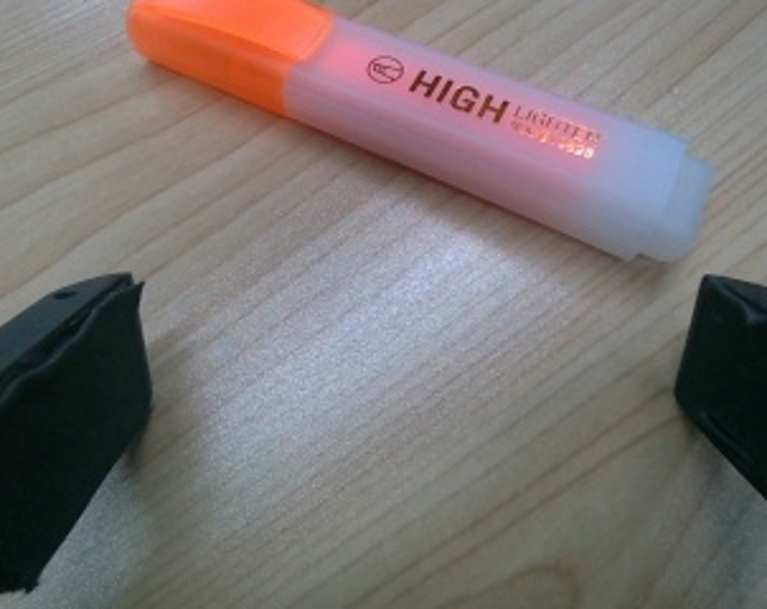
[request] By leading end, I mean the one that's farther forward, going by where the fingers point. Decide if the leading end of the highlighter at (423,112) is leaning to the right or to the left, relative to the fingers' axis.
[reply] Left
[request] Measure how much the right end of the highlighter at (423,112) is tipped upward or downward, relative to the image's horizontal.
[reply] Down by 20 degrees
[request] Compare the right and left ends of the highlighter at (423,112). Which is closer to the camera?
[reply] Right
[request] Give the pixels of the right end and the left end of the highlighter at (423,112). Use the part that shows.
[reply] (707,216) and (129,7)
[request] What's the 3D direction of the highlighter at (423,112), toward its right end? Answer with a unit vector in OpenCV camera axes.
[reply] [0.91, 0.39, -0.16]
